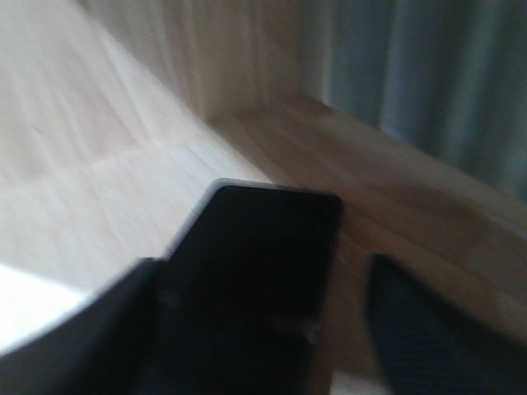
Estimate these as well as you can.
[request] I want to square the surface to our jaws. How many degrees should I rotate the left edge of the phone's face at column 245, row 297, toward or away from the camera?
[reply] Turn it toward the camera by 5°
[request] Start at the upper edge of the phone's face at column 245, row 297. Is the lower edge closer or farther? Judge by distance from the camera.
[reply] Closer
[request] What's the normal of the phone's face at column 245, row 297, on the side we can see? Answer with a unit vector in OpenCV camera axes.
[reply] x=-0.07, y=-0.81, z=-0.59
